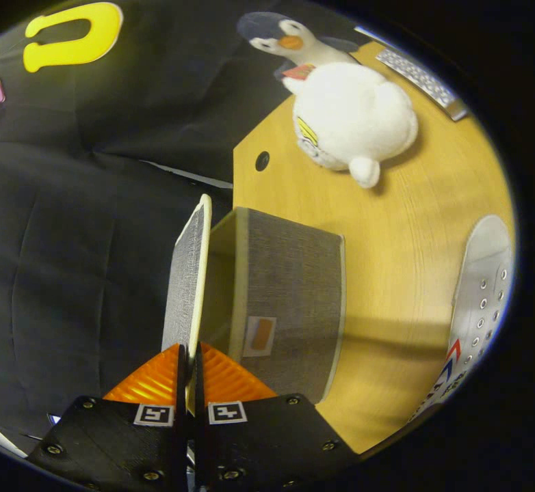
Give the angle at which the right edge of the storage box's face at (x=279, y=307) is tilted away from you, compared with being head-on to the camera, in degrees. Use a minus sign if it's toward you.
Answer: 44
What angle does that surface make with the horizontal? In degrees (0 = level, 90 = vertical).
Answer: 88 deg
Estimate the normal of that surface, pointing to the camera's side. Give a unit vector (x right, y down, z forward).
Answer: (0.65, -0.21, -0.73)
